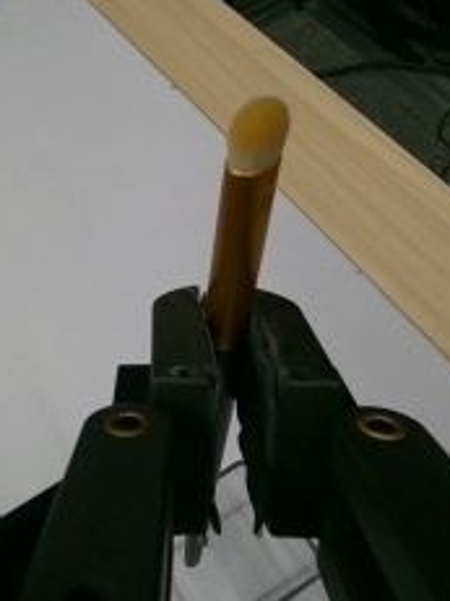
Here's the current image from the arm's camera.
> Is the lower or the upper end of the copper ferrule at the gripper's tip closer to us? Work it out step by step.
Ends: lower (222, 350); upper (254, 159)
Axis, upper to lower (right, down, forward): [-0.12, 0.78, 0.61]
Result: upper
